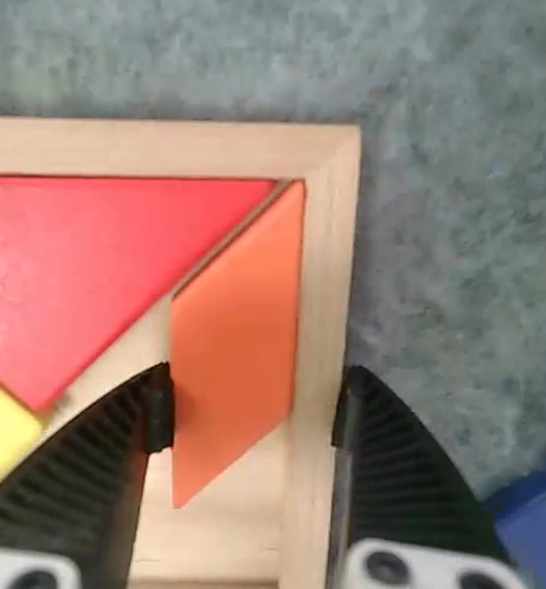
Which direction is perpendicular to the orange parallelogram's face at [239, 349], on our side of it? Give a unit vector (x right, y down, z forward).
x=0.06, y=0.32, z=-0.95
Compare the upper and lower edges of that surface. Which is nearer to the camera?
The upper edge
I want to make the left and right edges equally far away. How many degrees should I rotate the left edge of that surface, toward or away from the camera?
0 degrees
